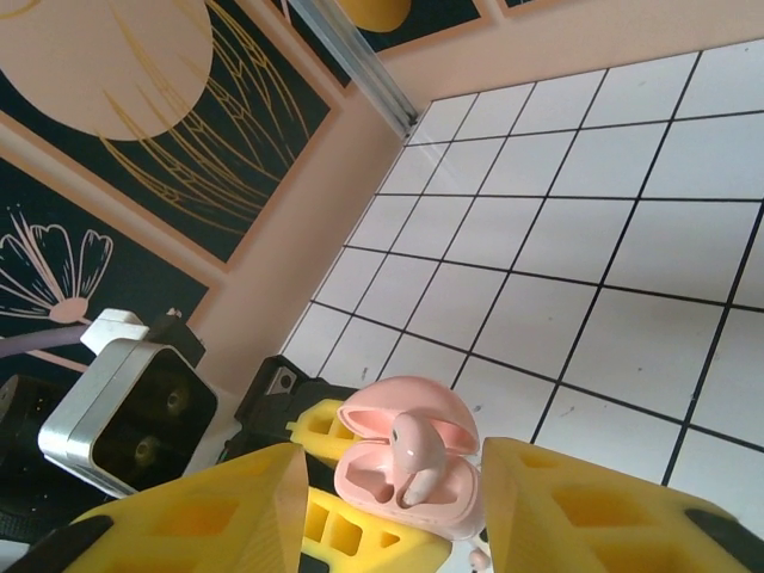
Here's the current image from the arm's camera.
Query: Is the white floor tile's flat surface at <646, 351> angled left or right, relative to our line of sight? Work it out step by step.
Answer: Normal (right, down, forward): [-0.60, -0.51, -0.62]
Result: Left
